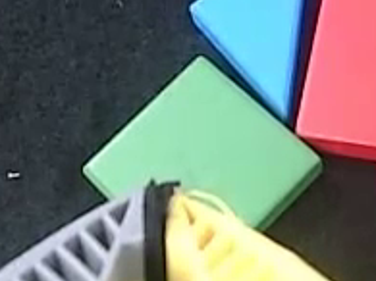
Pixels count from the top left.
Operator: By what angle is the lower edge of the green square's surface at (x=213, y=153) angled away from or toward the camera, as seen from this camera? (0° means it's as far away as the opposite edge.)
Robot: 18 deg toward the camera
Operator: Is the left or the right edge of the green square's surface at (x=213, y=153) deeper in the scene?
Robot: the left edge
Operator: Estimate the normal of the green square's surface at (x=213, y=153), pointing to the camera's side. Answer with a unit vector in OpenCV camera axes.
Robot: x=-0.21, y=-0.31, z=-0.93
